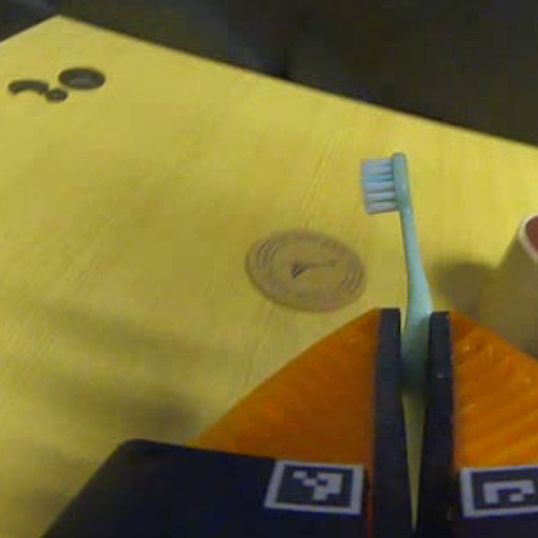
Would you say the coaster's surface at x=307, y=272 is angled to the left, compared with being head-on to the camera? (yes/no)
No.

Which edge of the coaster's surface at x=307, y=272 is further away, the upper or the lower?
Upper.

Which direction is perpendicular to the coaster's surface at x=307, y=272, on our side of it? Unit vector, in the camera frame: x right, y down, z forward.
(0.11, -0.64, -0.76)

